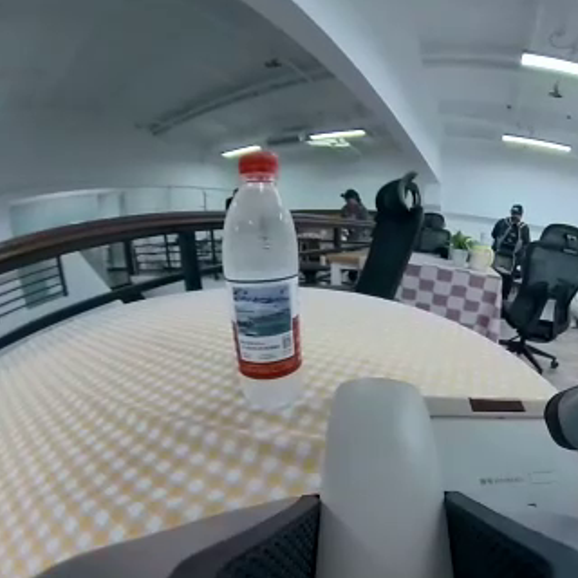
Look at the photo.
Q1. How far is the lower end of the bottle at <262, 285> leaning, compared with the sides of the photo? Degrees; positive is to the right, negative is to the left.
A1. 5

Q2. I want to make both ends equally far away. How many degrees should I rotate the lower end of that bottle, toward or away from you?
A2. turn it toward me by 7°

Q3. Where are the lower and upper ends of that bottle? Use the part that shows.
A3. <278, 408> and <257, 152>

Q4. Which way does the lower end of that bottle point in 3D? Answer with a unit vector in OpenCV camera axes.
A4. x=0.06, y=0.99, z=0.11

